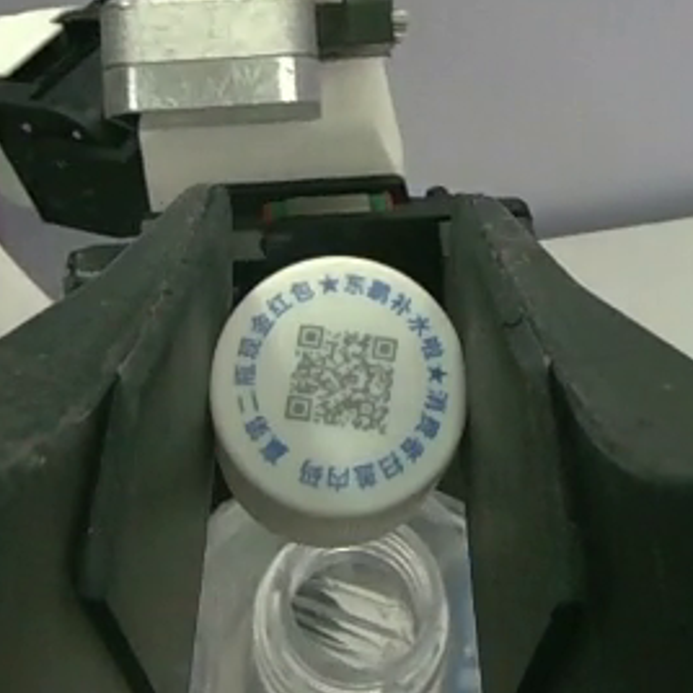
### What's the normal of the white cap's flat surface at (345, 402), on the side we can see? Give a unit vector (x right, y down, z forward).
[-0.01, -0.28, -0.96]

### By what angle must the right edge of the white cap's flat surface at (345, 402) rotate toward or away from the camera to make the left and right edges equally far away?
turn it 1 deg away from the camera

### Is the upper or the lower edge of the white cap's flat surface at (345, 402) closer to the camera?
the lower edge

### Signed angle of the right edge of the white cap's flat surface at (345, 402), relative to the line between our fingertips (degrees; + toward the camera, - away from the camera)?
0

